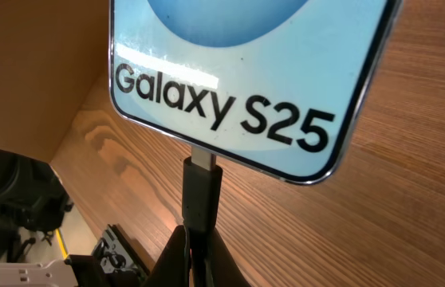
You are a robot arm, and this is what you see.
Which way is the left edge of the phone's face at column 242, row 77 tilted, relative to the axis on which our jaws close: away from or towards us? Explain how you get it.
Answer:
Normal (right, down, forward): [-0.46, 0.23, -0.86]
Line between the fingertips: [1.00, 0.01, 0.09]
Result: away
